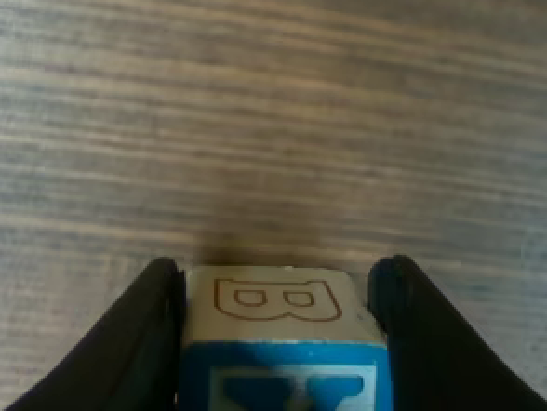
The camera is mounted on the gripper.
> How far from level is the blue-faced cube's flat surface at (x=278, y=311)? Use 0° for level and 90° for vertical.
90 degrees
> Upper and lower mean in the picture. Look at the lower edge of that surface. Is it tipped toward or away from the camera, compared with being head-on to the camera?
toward
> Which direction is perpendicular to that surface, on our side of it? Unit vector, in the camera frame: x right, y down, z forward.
(0.06, -0.98, -0.20)
